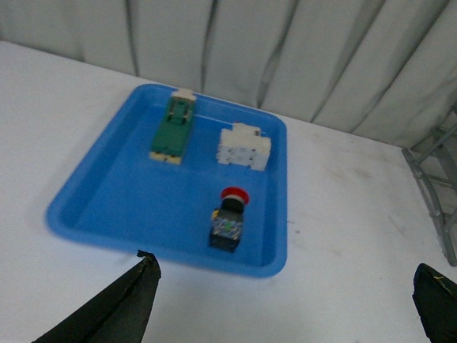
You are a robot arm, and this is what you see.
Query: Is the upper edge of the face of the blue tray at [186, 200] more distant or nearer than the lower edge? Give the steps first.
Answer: Normal (right, down, forward): [0.19, -0.72, -0.67]
Result: More distant
